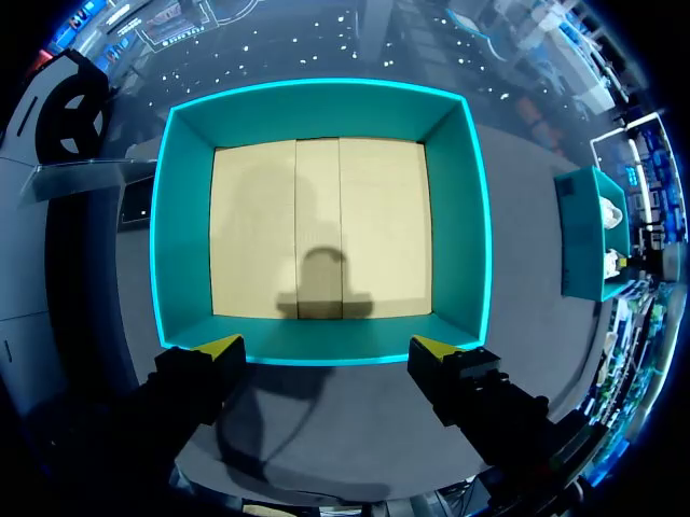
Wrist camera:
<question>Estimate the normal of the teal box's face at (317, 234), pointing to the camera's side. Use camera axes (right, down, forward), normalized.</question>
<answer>[0.07, 0.02, -1.00]</answer>
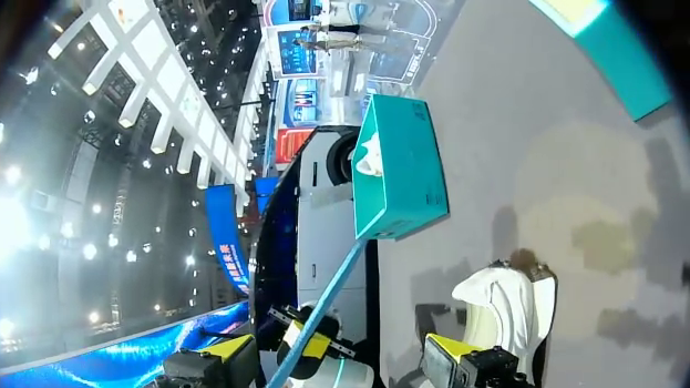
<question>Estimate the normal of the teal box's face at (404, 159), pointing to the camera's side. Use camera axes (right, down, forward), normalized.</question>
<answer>[0.13, -0.33, -0.93]</answer>
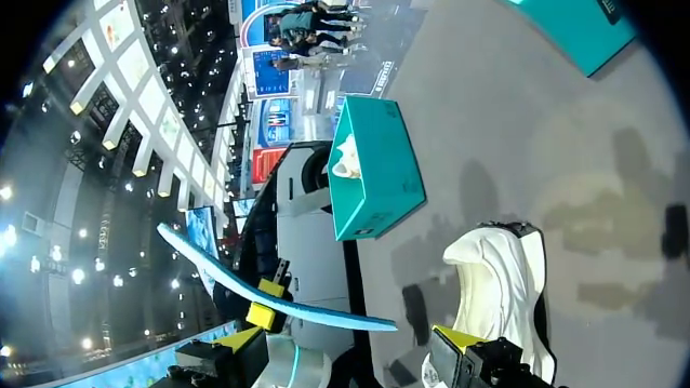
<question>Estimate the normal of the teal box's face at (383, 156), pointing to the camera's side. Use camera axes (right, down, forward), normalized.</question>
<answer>[0.21, -0.41, -0.89]</answer>
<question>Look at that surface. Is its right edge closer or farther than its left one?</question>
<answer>farther</answer>
